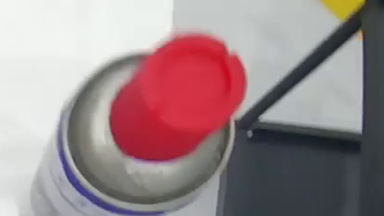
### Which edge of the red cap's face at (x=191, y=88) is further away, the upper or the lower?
The upper edge.

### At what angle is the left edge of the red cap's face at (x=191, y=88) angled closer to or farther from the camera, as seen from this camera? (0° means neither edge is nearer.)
Closer to the camera by 21 degrees.

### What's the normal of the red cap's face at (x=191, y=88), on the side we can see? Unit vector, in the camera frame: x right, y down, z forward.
[0.33, -0.34, -0.88]

